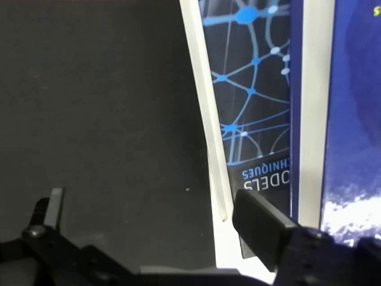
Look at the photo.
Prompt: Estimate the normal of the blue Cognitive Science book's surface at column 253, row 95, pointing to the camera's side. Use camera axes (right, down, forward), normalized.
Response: x=0.27, y=0.46, z=-0.84

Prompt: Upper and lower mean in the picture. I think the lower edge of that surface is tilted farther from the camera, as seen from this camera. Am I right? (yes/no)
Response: Yes.

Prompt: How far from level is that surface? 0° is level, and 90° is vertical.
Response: 1°.

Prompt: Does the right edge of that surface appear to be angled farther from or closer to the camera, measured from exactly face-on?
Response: Farther.

